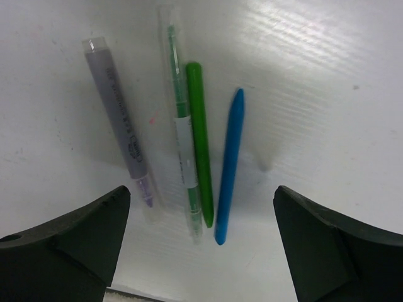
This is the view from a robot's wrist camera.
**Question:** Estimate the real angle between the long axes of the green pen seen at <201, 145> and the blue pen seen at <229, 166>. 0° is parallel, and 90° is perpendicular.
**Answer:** 8 degrees

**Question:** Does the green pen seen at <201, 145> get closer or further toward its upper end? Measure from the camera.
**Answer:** closer

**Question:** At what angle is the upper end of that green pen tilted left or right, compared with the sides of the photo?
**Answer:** left by 6 degrees

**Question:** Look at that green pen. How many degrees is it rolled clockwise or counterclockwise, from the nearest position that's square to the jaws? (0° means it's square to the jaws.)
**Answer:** counterclockwise by 4 degrees

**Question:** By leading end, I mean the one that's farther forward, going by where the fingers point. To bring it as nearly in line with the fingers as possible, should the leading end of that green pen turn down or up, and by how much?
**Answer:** turn it down by 72 degrees

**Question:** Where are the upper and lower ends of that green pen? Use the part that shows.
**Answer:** <193, 62> and <209, 227>

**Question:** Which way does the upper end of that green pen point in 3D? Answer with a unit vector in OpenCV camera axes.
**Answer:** [-0.09, -0.87, -0.49]

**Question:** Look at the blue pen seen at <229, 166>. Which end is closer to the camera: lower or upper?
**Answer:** upper

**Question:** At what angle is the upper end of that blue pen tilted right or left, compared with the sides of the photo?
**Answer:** right by 7 degrees

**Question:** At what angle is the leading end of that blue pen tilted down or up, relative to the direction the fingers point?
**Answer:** up by 71 degrees

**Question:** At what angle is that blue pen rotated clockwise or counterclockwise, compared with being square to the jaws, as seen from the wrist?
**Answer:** clockwise by 4 degrees

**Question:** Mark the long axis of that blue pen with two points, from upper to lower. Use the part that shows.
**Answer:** <239, 88> and <219, 244>

